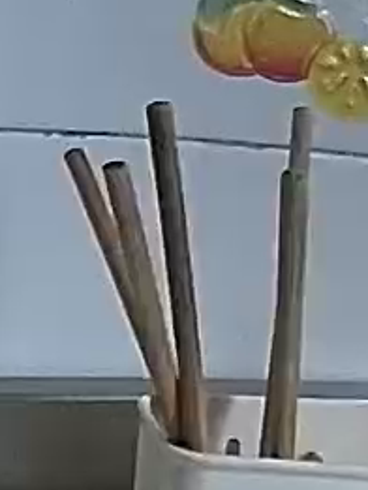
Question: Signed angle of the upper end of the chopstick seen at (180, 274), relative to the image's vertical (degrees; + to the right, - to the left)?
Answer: -7

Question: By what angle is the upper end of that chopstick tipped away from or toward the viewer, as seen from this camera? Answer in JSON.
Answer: {"direction": "toward", "degrees": 19}

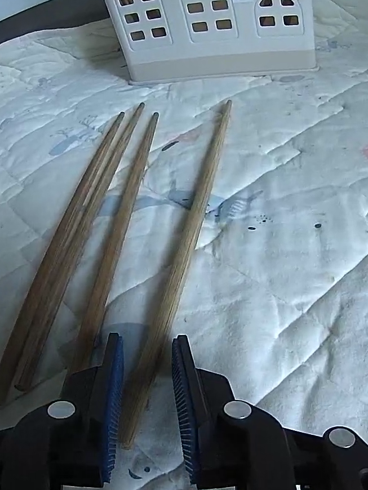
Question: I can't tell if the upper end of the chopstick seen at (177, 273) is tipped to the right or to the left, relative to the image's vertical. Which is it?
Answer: right

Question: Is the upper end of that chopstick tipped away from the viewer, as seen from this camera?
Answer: yes

